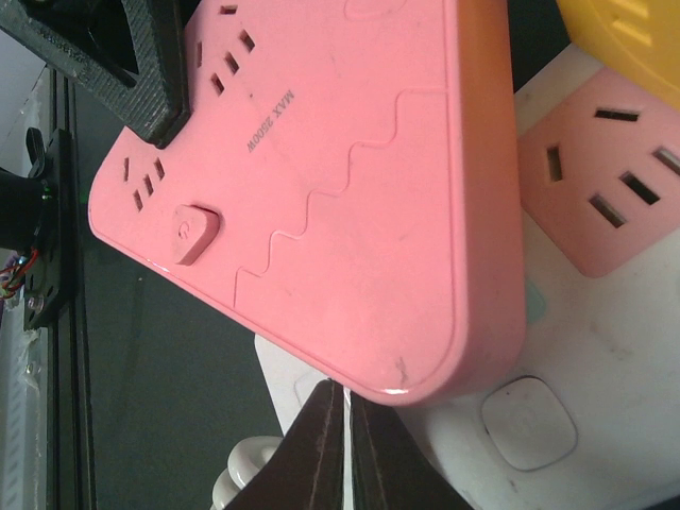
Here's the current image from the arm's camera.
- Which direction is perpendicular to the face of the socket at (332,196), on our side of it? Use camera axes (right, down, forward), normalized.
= (-0.62, -0.14, -0.77)
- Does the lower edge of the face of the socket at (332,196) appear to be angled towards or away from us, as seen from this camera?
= towards
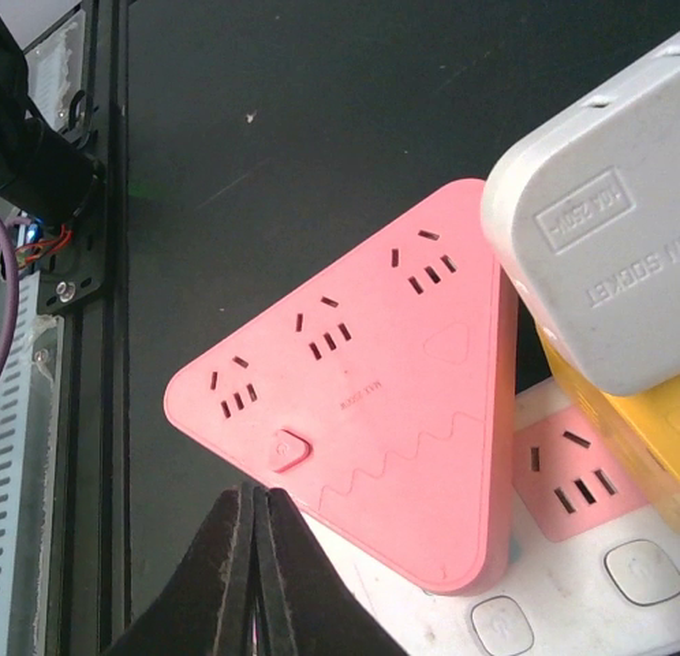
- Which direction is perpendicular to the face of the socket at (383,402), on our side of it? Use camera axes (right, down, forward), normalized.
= (-0.38, -0.37, -0.85)
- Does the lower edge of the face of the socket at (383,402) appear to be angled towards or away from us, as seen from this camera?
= towards
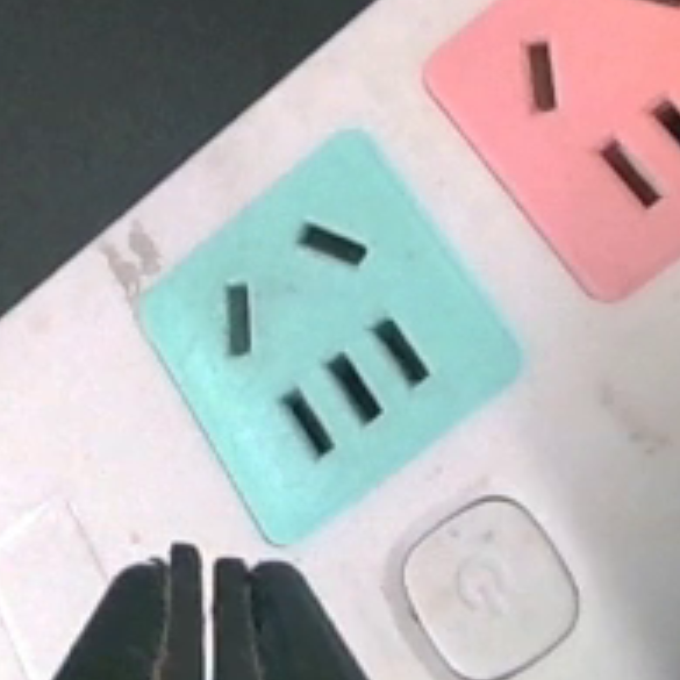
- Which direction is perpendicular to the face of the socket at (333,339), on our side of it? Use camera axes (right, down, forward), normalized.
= (-0.38, -0.17, -0.91)
